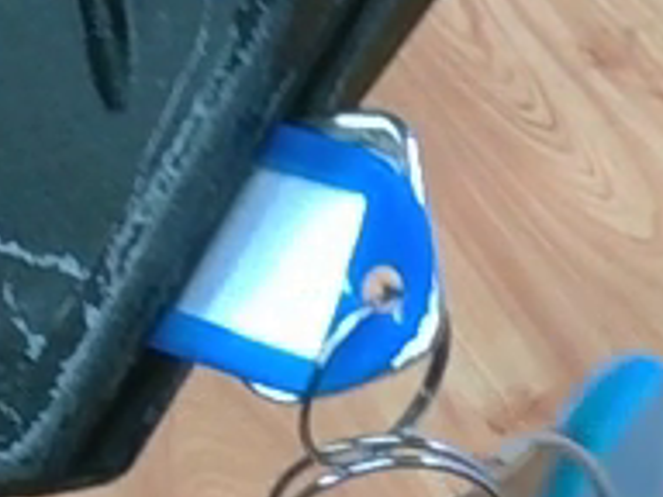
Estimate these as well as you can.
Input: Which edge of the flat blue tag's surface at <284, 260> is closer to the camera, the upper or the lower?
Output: the lower edge
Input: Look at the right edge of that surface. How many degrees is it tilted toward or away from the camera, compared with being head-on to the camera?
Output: toward the camera by 21°
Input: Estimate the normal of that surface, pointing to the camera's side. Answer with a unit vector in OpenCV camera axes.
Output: (-0.32, -0.18, -0.93)
